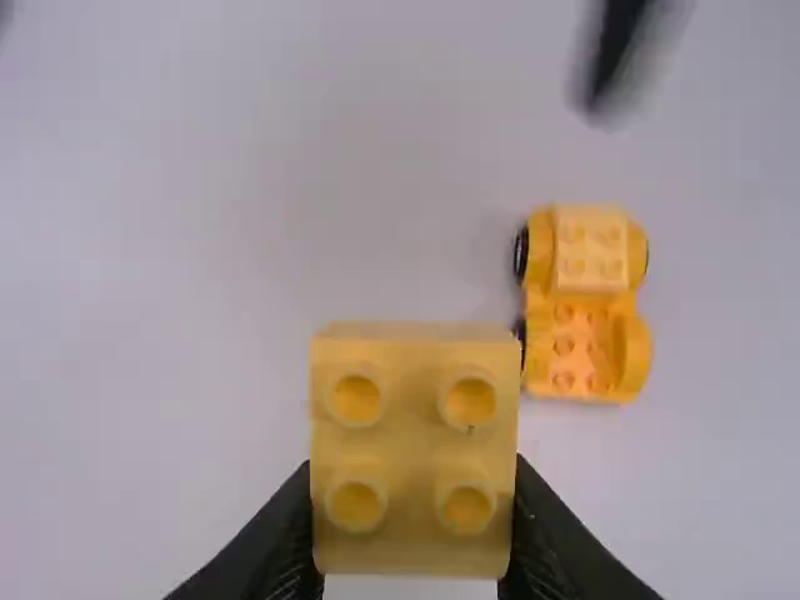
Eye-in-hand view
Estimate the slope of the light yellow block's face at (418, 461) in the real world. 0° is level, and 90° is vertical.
22°
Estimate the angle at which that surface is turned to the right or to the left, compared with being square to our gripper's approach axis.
to the left by 4°
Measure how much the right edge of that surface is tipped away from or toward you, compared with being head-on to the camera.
toward me by 3°
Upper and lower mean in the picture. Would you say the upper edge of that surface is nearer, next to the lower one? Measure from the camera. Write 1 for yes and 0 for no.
1
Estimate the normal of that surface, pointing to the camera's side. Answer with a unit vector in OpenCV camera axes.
(-0.09, 0.10, -0.99)
